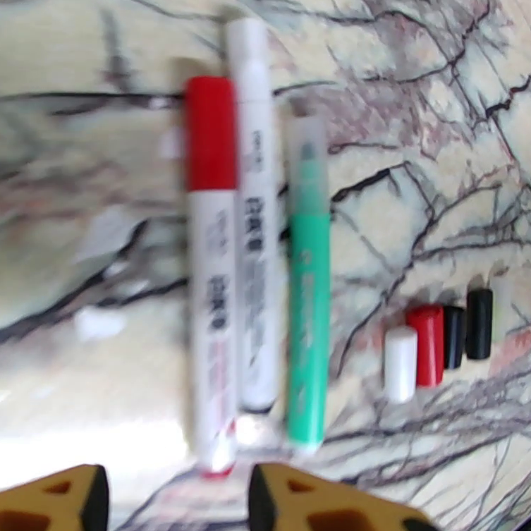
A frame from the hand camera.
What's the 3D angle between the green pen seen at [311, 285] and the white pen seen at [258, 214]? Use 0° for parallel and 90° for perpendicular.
0°.
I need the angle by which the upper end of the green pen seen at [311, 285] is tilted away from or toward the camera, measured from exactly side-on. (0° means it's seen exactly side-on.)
Toward the camera by 11°.
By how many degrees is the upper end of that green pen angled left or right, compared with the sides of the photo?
Right by 1°.
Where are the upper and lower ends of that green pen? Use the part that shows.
[306, 116] and [303, 452]
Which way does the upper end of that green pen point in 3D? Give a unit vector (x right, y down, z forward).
(-0.01, -0.99, -0.13)
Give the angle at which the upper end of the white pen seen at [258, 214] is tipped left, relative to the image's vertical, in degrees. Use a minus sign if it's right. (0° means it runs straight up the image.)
1
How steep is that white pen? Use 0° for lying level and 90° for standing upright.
0°.
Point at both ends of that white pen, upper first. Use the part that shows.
[249, 17] and [257, 412]
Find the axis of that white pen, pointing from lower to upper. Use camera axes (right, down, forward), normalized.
(-0.01, -0.99, -0.12)
